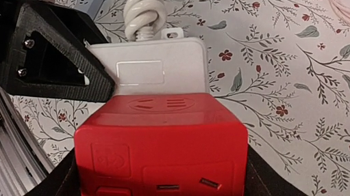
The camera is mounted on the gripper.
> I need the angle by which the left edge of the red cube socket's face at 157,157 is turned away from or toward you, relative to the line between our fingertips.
0 degrees
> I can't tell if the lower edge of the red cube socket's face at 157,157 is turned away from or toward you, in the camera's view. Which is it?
Away from me
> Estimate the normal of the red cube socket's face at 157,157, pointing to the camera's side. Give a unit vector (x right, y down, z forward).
(0.06, 0.22, -0.97)
